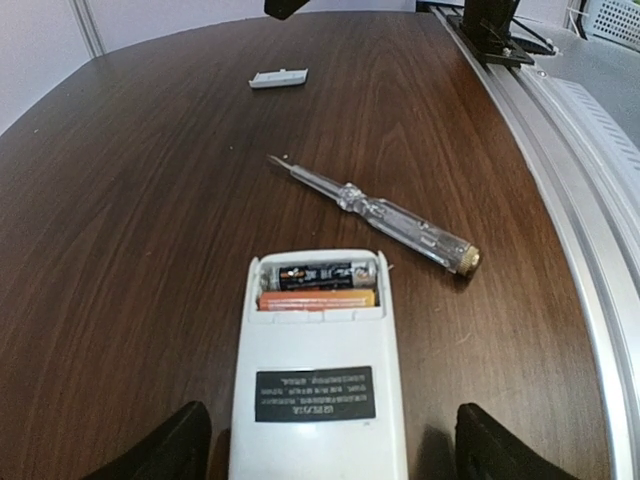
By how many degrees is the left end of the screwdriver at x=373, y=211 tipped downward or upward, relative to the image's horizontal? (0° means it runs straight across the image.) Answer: 28° up
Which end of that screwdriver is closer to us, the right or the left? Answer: Right
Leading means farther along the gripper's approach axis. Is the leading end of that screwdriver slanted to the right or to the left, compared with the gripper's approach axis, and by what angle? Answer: 49° left
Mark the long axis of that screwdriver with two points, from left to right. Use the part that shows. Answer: x=268, y=158 and x=477, y=267
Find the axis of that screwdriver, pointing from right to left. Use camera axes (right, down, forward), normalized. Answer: (-0.72, -0.45, 0.53)
